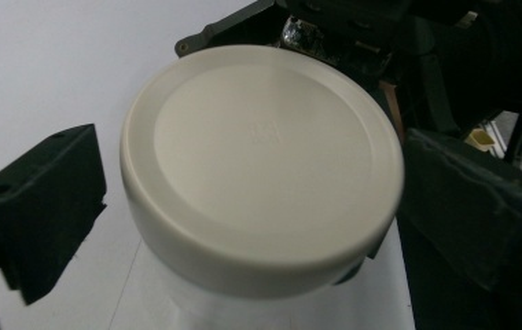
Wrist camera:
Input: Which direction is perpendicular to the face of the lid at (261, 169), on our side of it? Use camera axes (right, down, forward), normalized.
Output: x=0.15, y=-0.54, z=-0.83
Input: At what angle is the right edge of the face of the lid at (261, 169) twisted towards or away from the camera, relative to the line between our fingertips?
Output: 4° away from the camera.
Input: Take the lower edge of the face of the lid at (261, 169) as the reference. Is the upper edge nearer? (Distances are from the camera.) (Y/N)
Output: N
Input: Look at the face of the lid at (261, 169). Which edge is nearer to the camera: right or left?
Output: The left edge.
